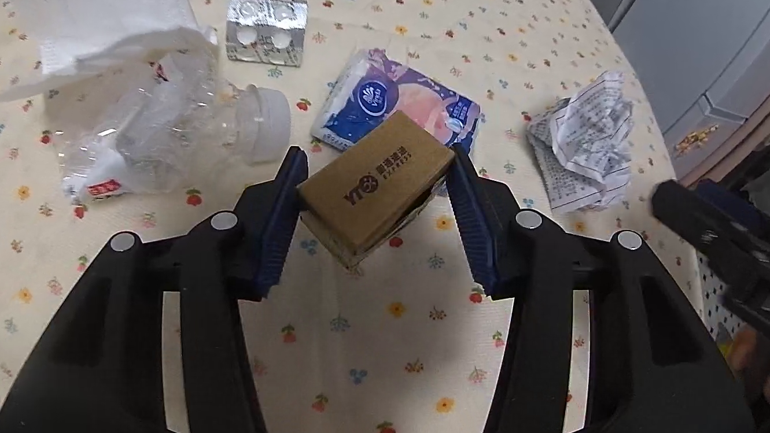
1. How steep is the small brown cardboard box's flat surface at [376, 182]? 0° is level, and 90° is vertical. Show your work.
Normal (right, down, forward): [0.10, -0.33, -0.94]
Up: [0.28, -0.33, -0.90]
Result: 10 deg.
